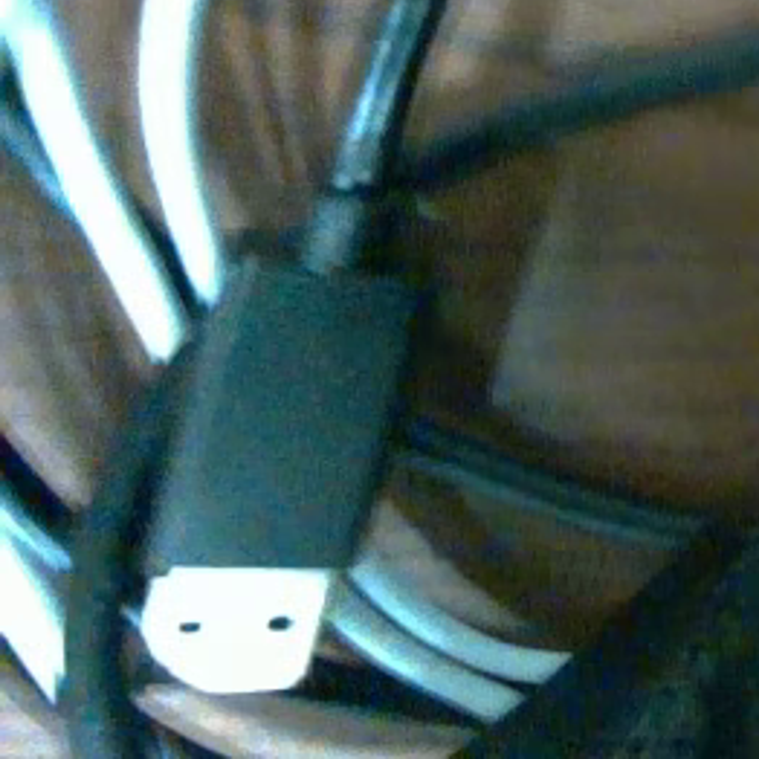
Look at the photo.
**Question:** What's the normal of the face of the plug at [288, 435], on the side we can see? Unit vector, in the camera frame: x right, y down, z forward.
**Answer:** (-0.14, 0.12, -0.98)

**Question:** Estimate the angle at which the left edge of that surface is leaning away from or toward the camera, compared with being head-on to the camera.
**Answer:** away by 12°

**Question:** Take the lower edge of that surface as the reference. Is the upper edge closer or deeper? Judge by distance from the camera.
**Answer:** closer

